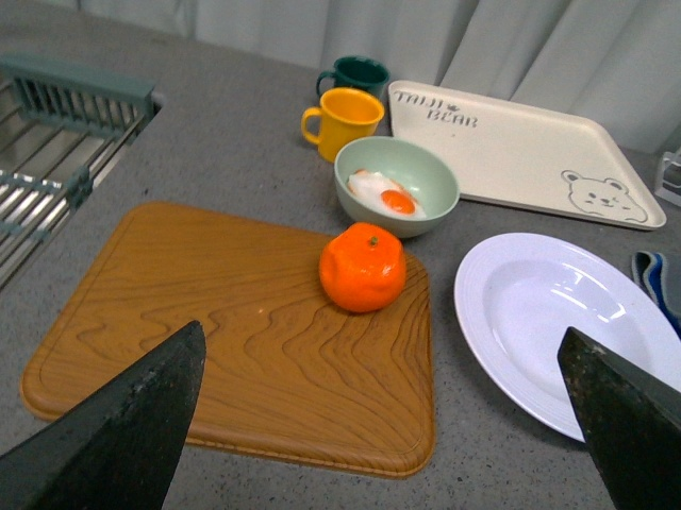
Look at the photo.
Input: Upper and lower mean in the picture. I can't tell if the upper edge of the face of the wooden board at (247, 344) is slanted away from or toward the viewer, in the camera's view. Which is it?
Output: Away.
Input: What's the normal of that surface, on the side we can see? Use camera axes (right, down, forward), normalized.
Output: [0.18, -0.66, -0.73]
